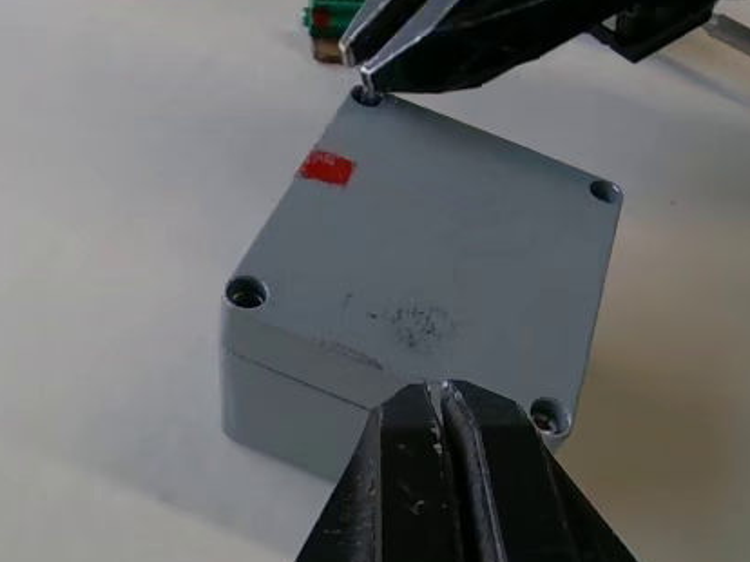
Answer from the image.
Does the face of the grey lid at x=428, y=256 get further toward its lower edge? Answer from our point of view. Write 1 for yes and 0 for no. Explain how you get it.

Normal (right, down, forward): x=0.15, y=-0.58, z=-0.80
Result: 0

